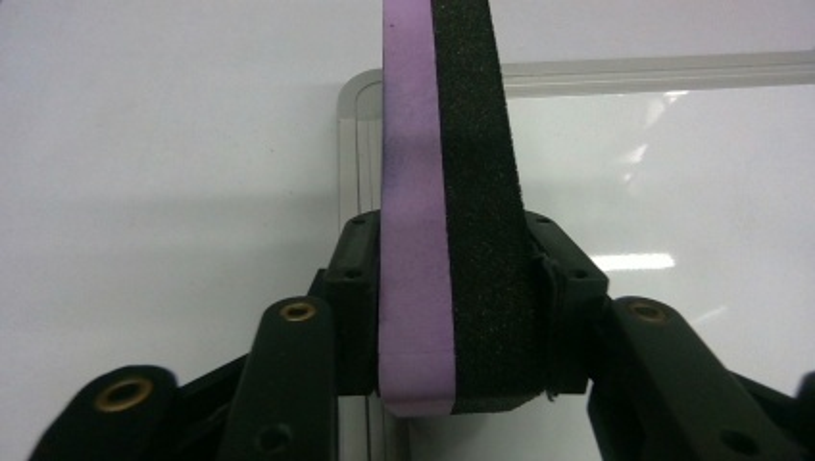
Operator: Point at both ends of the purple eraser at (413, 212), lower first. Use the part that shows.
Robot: (416, 415) and (409, 0)
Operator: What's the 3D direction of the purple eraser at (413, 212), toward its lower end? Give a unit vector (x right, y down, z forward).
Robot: (0.01, 0.94, -0.33)
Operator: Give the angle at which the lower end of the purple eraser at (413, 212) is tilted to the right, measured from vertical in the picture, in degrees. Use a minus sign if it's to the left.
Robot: 1
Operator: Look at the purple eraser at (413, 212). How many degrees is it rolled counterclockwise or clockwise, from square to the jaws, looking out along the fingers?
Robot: Counterclockwise by 1°.
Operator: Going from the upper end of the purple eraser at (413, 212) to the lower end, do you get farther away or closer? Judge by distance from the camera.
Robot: Closer.
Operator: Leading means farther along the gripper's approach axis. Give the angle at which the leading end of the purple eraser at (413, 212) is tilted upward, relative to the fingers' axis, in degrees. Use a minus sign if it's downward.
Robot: 53
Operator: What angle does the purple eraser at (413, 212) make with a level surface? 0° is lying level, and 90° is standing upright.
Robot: 7°.
